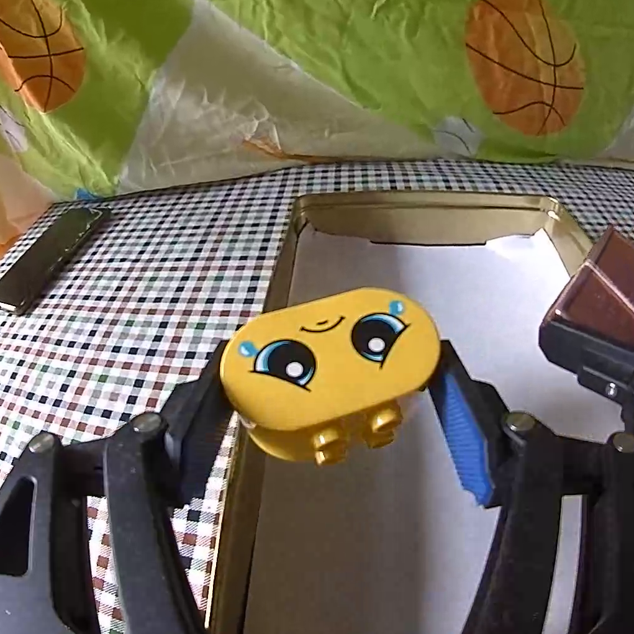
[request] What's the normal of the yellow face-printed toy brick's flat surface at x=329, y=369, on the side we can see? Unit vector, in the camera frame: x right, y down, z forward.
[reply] x=-0.03, y=-0.59, z=-0.81
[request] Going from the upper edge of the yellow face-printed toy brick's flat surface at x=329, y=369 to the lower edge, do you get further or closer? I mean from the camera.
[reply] closer
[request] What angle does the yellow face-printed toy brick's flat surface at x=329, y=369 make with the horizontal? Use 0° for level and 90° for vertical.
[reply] 9 degrees
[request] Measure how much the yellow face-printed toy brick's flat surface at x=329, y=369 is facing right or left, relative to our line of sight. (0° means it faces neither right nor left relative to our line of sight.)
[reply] left by 1 degree
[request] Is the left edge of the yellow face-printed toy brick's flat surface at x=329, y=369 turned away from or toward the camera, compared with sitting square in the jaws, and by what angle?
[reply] away from the camera by 1 degree
